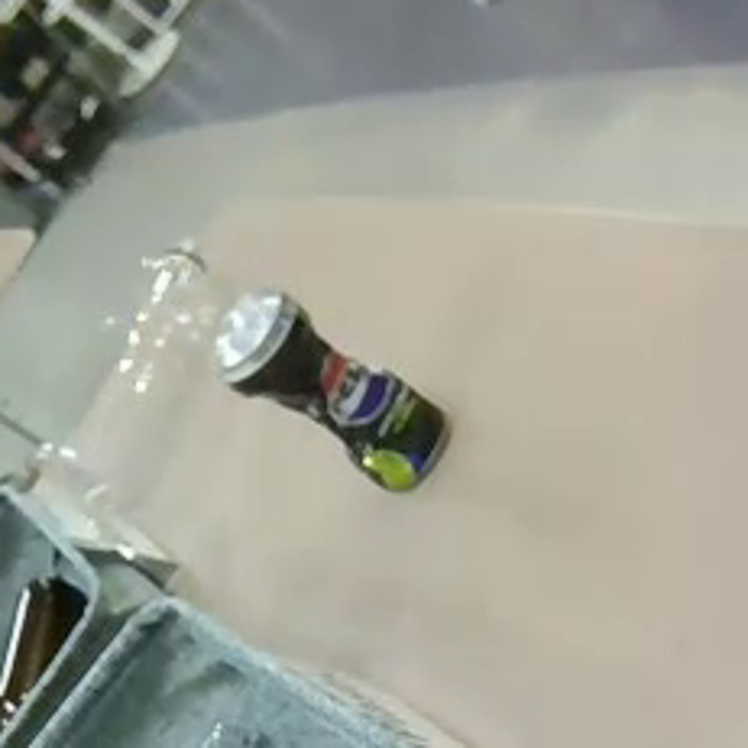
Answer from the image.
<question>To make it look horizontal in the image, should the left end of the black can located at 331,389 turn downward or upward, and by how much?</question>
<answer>turn it down by 33 deg</answer>
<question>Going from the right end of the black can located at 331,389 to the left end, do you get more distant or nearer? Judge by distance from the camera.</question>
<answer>nearer</answer>
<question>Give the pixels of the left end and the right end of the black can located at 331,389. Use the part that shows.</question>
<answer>224,320 and 437,459</answer>
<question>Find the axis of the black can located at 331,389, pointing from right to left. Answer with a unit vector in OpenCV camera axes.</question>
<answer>x=-0.73, y=-0.49, z=-0.47</answer>
